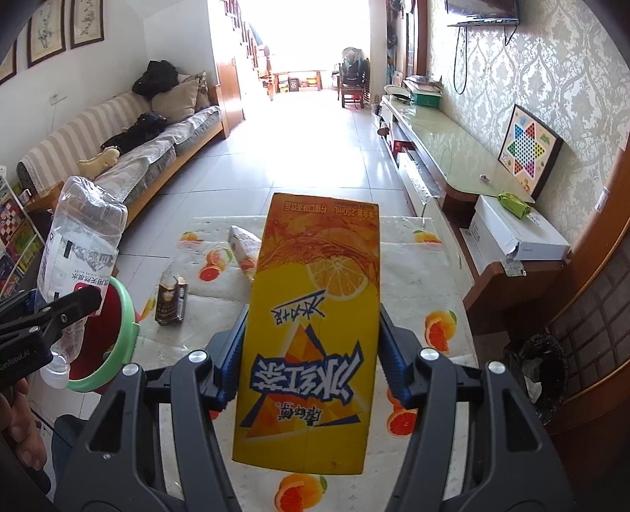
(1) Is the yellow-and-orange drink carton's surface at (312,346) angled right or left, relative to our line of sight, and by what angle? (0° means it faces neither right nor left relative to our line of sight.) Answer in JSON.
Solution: {"direction": "none", "degrees": 0}
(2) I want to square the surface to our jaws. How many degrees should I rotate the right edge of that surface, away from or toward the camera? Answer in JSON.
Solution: {"turn": "none", "degrees": 0}
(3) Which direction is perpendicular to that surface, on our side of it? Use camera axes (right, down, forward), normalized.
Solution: (0.02, -0.44, -0.90)
